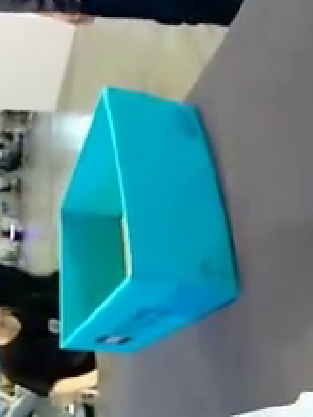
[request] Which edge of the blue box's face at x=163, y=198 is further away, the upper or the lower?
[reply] The upper edge
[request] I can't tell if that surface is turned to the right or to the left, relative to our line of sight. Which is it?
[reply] To the right
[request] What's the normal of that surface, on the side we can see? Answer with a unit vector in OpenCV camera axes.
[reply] (0.41, -0.50, -0.76)
